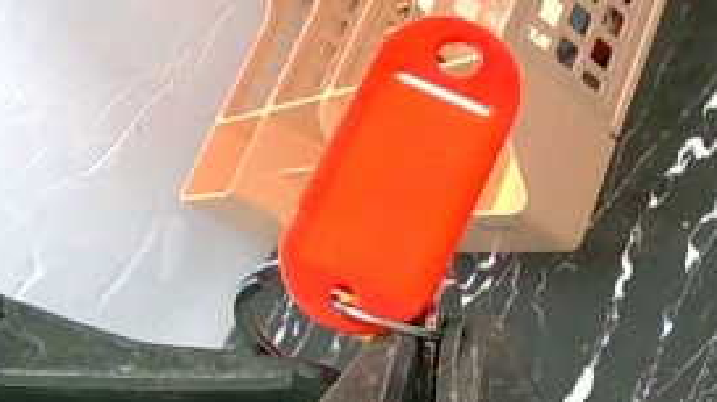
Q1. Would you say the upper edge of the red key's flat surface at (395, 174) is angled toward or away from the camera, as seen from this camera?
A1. away

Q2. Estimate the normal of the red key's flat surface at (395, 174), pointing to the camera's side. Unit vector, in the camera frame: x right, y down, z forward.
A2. x=-0.04, y=-0.32, z=-0.95

